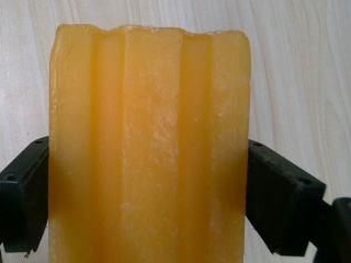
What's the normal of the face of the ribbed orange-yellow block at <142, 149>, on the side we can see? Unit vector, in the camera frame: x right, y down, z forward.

(0.22, 0.01, -0.97)

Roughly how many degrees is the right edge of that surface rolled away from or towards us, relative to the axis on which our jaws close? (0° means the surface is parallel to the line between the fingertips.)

1° towards

